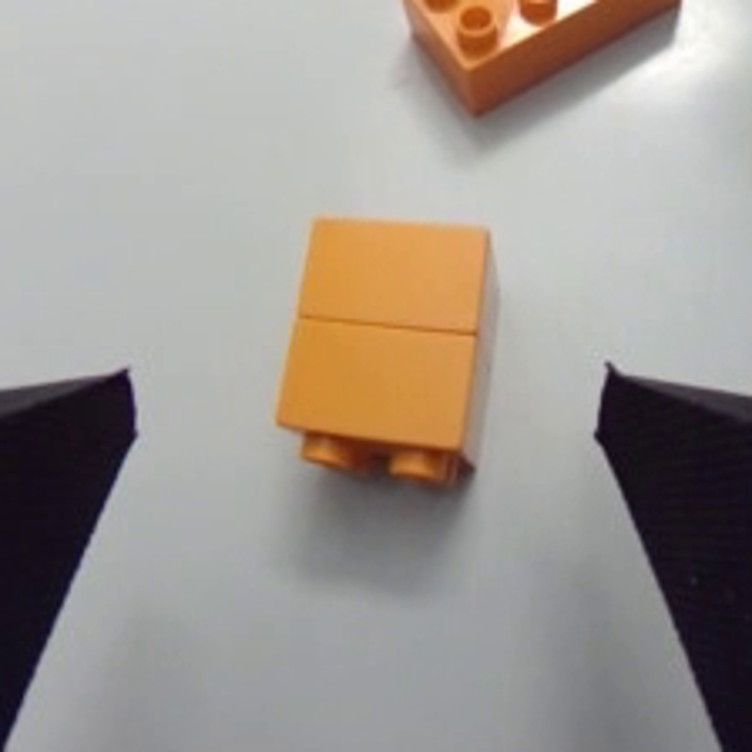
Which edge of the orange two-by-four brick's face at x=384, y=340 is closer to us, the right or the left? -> right
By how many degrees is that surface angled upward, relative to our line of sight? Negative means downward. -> 15
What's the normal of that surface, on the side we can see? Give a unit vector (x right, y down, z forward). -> x=-0.20, y=-0.22, z=-0.95
